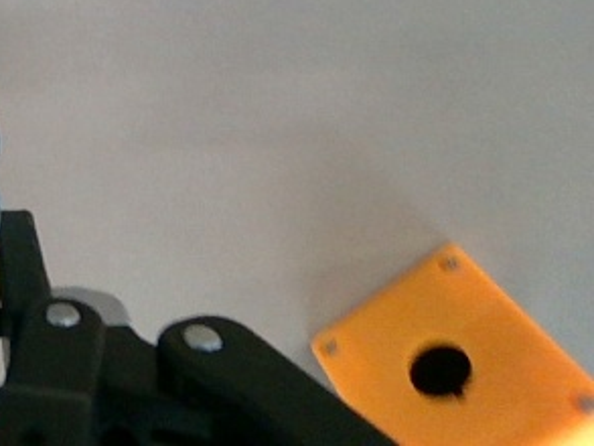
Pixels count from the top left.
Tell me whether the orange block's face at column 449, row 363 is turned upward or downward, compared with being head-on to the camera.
Upward
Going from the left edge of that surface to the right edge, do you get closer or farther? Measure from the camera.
Closer
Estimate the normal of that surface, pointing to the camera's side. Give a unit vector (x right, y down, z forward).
[-0.49, -0.51, -0.70]
